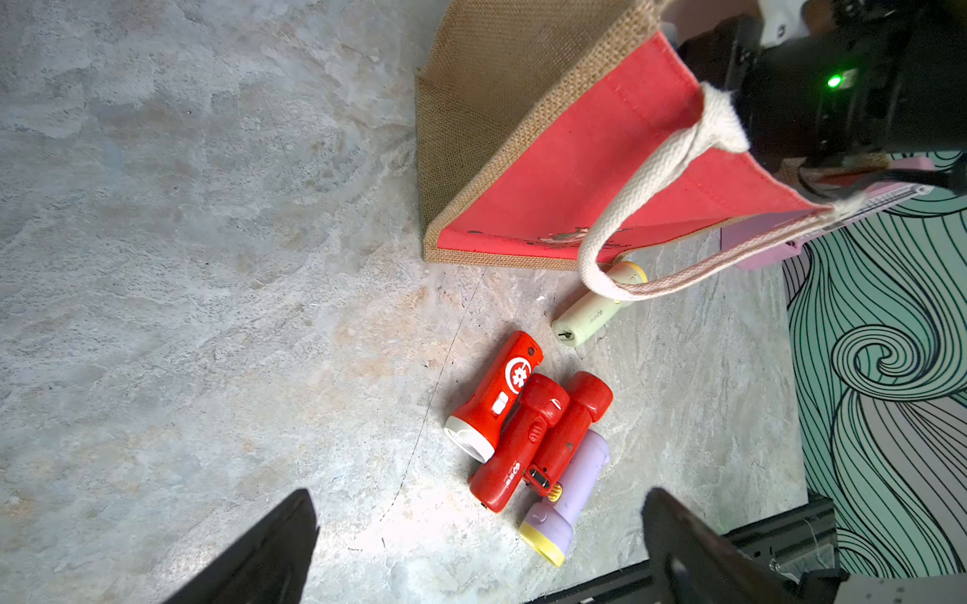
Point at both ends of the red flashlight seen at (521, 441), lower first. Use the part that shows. (485, 506) and (553, 381)
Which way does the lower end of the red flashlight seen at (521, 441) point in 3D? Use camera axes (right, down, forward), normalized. x=-0.55, y=0.77, z=-0.33
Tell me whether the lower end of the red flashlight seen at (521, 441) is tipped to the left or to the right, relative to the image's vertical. To the left
